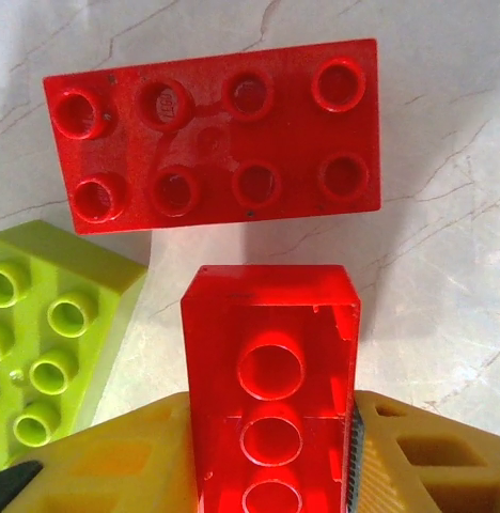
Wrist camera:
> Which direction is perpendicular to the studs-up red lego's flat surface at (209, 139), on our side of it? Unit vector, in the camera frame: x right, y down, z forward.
[-0.12, 0.27, -0.96]
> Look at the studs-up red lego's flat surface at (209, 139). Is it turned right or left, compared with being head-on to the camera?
left
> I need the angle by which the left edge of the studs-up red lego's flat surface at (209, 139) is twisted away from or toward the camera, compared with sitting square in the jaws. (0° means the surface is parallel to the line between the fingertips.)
away from the camera by 4 deg
